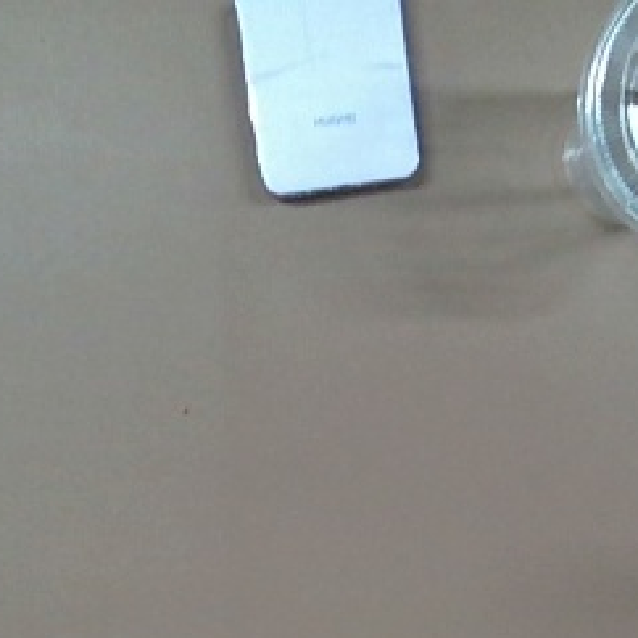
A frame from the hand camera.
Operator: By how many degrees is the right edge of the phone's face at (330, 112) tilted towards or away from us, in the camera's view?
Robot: 1 degree towards us.
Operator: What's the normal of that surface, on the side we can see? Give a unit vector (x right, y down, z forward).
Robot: x=-0.04, y=0.01, z=-1.00
